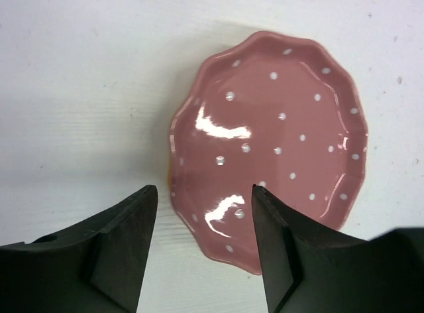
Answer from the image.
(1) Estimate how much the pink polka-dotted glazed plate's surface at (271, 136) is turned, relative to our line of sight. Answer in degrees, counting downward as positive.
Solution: 5
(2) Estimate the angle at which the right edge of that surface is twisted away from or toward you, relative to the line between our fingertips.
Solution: away from me by 23°
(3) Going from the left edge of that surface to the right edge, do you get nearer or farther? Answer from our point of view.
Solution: farther
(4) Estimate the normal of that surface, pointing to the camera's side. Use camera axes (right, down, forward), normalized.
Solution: x=0.38, y=0.13, z=-0.92
